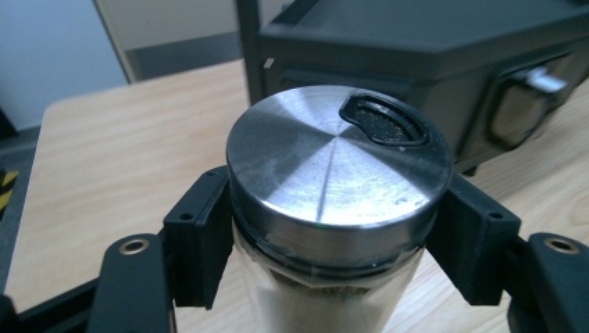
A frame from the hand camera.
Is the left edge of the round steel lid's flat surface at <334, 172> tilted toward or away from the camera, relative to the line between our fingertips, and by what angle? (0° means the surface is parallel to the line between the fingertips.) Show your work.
Normal (right, down, forward): (0.03, -0.72, -0.70)
Line between the fingertips: (1.00, 0.00, 0.00)
Result: toward the camera by 1 degree
